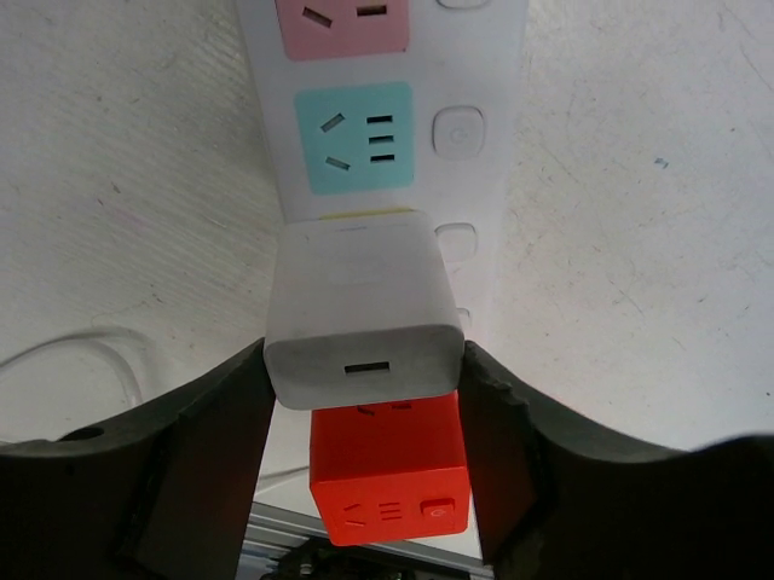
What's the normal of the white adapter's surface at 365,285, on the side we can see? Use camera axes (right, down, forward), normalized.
x=-0.08, y=-0.71, z=-0.70
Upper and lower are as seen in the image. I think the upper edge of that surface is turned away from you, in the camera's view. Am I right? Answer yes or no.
Yes
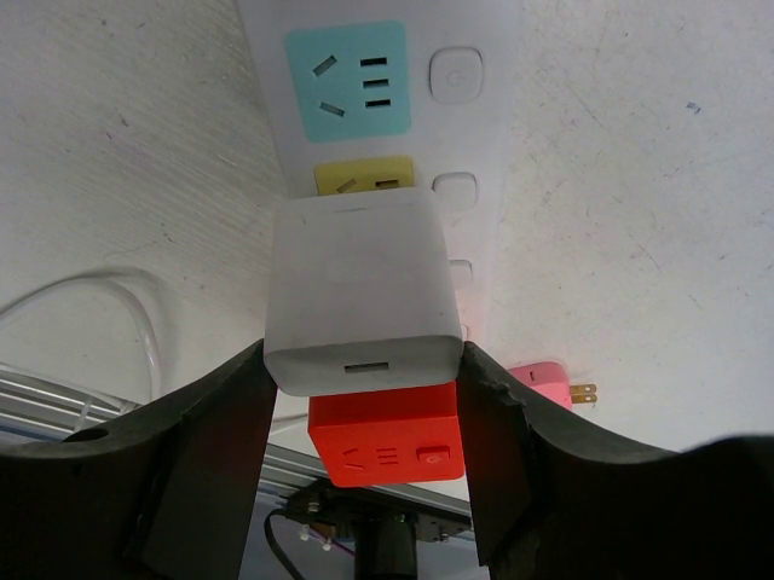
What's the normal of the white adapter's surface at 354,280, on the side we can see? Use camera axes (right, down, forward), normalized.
x=-0.10, y=-0.54, z=-0.83
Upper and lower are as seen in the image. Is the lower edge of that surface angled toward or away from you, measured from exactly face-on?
Toward me
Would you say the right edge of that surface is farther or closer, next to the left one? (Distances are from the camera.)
Closer
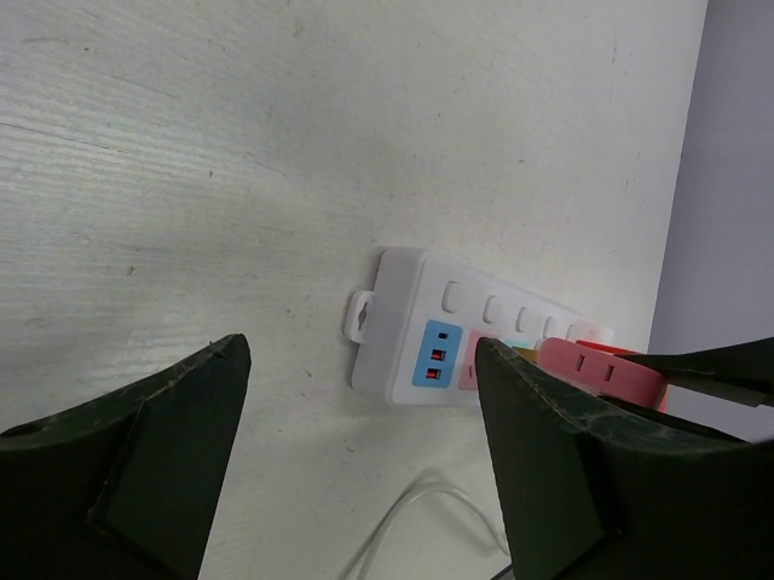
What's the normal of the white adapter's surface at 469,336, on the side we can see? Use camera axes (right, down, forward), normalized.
x=0.72, y=0.15, z=-0.68
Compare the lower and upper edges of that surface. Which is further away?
The lower edge
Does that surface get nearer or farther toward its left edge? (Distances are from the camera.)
Nearer
